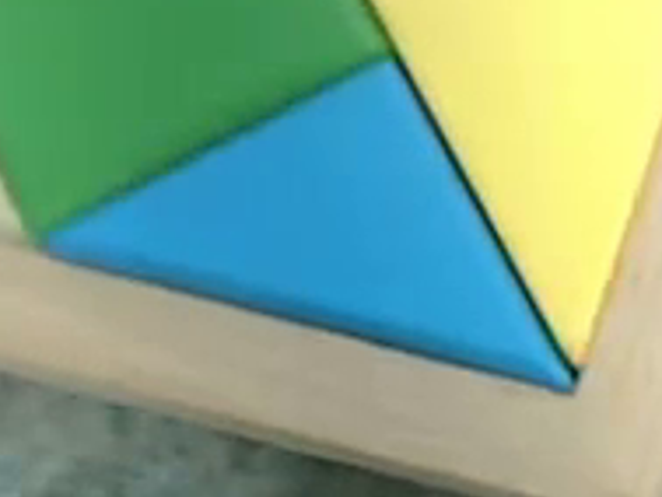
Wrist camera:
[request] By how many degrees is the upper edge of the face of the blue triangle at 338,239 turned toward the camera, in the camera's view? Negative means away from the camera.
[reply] -23
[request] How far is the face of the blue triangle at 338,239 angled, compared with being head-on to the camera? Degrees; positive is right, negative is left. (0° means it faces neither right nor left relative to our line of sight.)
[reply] -22
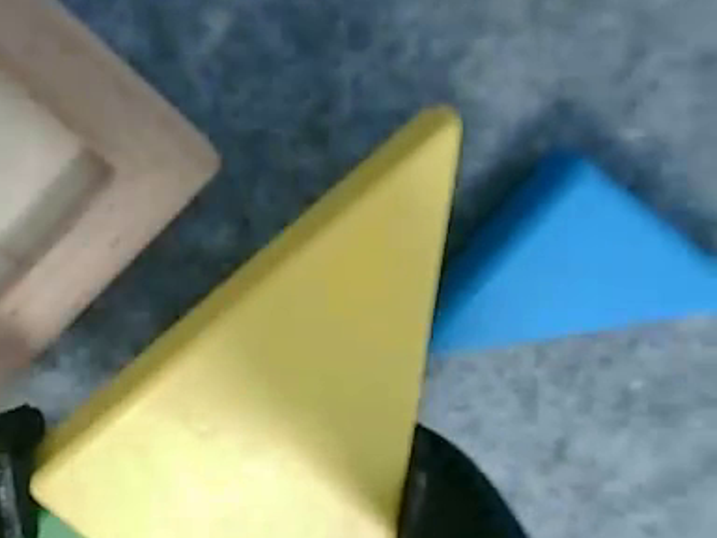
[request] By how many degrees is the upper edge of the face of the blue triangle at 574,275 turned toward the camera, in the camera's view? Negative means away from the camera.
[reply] 27
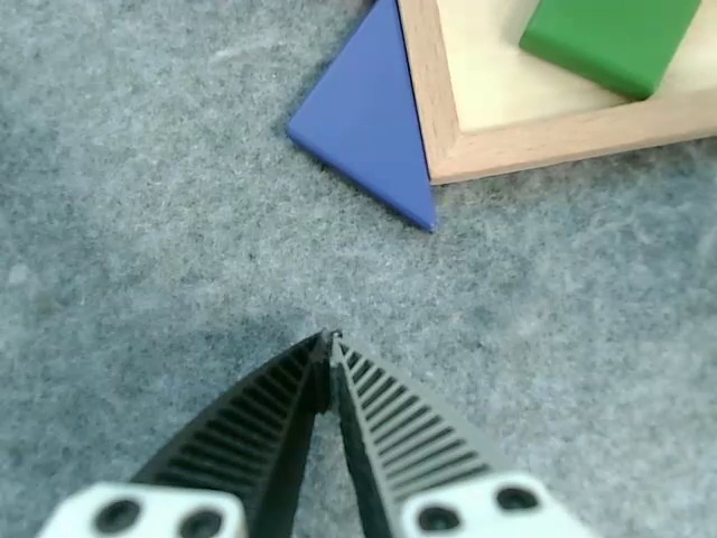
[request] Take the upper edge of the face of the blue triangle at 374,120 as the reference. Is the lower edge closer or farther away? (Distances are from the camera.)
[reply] Closer.
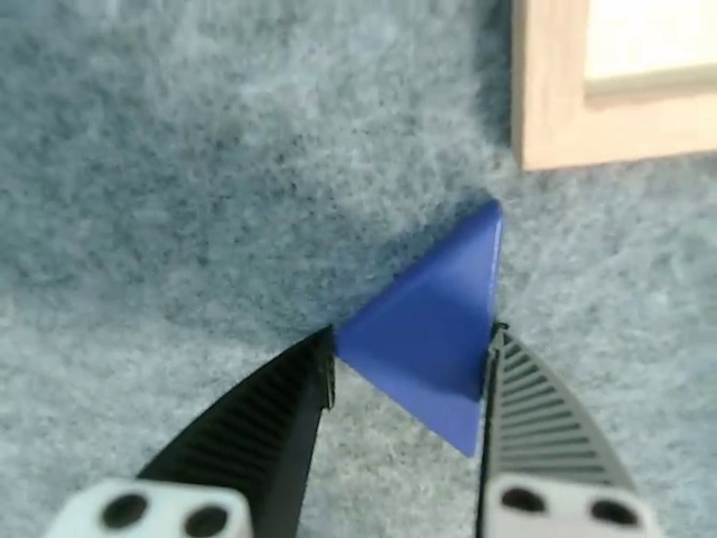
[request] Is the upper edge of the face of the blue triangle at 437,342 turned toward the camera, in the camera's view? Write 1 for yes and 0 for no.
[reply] 1
